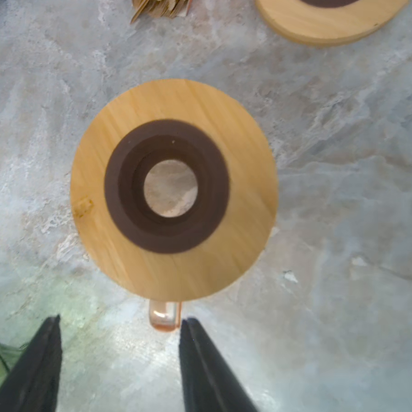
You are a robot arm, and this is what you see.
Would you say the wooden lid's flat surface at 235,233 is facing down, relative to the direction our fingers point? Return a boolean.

False

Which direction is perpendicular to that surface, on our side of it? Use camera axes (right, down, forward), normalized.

x=-0.03, y=-0.01, z=-1.00

